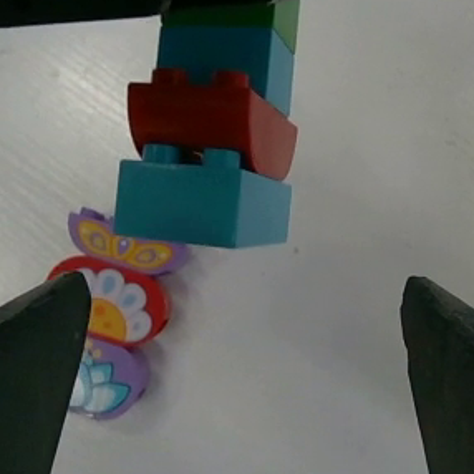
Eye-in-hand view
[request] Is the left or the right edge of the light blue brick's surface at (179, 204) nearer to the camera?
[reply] The right edge
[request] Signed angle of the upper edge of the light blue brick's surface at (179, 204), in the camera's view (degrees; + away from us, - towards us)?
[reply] -4
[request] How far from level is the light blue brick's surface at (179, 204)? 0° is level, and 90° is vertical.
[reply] 19 deg
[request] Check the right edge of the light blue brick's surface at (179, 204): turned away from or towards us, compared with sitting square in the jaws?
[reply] Towards us
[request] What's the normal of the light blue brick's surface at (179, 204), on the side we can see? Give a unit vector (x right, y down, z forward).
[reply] (-0.29, 0.11, -0.95)
